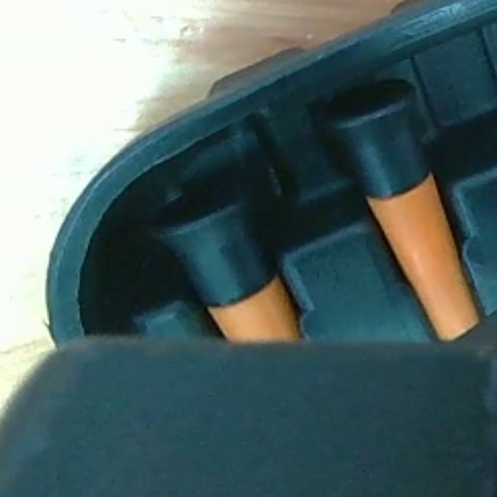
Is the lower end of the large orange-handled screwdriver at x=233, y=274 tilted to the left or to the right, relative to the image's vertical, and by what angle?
To the right by 33°.
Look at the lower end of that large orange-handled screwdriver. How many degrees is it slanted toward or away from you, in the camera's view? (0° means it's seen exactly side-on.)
Away from me by 19°.
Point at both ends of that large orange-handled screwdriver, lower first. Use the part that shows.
x=282, y=350 and x=184, y=197
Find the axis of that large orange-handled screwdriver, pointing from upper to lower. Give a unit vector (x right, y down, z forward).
(0.48, 0.82, 0.31)
